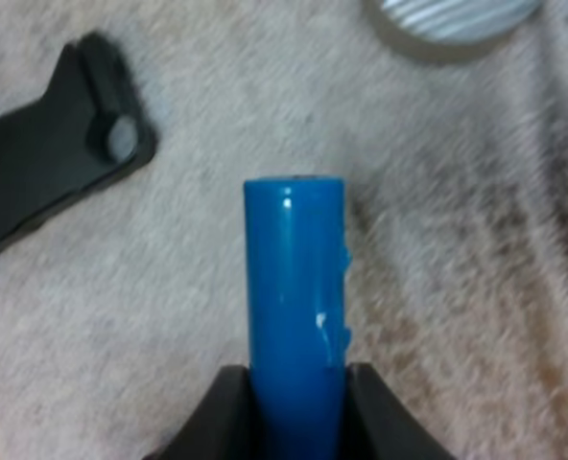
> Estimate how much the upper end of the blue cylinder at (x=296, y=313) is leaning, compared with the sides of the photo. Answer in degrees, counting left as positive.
1
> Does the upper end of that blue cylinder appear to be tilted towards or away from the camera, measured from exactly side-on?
towards
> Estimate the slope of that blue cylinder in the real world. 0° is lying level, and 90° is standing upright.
7 degrees
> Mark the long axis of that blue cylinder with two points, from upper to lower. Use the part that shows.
(x=295, y=178) and (x=297, y=459)
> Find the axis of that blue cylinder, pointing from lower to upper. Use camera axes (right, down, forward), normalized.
x=-0.01, y=-0.98, z=-0.19
